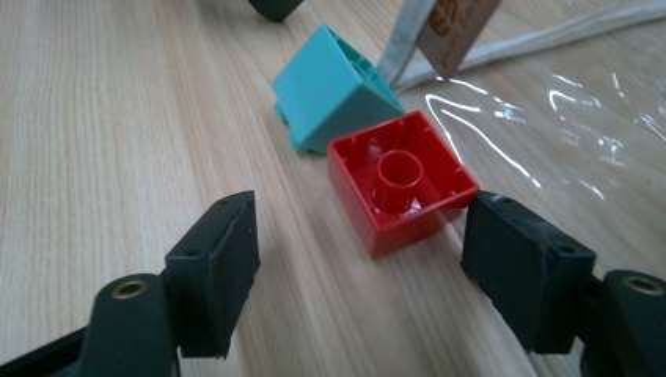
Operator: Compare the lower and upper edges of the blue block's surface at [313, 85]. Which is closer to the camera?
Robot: Lower
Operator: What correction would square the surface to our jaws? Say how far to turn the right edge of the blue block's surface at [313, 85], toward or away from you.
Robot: Turn it 39 degrees away from me
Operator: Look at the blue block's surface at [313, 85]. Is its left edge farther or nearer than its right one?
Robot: Farther
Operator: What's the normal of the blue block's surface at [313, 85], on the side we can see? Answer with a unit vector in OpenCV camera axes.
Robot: [-0.62, -0.12, -0.78]
